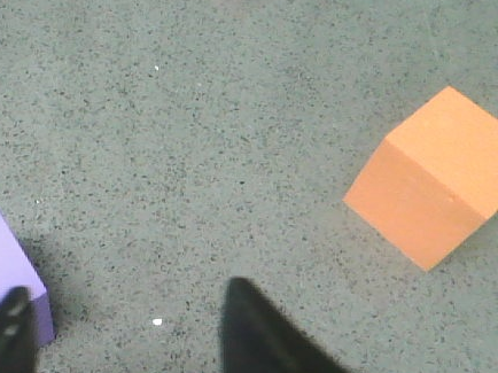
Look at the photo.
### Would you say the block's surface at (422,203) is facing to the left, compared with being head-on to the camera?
yes

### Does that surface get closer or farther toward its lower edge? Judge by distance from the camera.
farther

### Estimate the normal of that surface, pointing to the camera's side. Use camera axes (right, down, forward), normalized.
x=-0.68, y=0.50, z=-0.54

